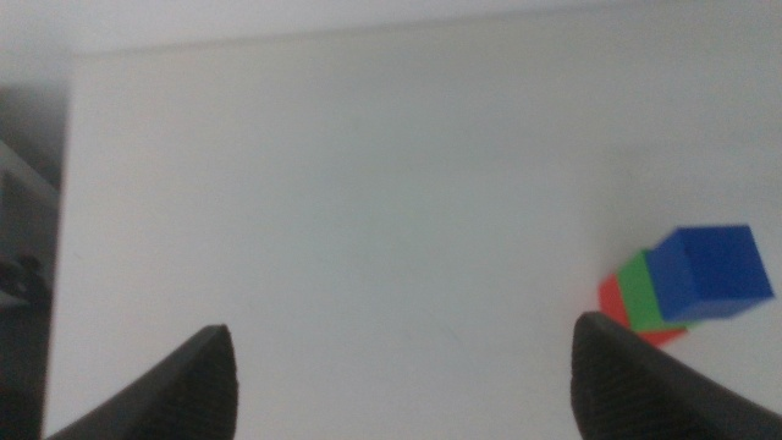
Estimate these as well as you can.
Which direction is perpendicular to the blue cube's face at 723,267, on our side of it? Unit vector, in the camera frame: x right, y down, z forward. x=-0.01, y=-0.40, z=-0.92
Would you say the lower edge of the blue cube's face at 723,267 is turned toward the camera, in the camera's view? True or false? True
